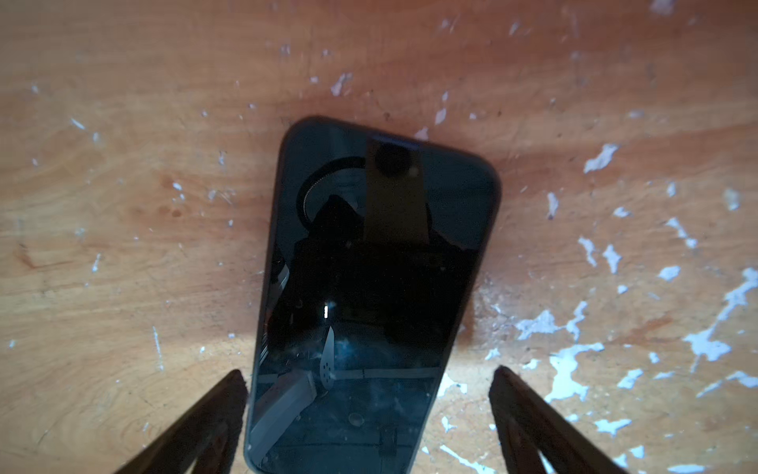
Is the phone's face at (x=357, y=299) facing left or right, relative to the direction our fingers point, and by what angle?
Left by 3°
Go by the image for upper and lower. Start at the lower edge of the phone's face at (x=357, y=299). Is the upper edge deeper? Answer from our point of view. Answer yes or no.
No
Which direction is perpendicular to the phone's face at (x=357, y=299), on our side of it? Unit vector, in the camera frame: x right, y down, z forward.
[-0.02, 0.24, -0.97]
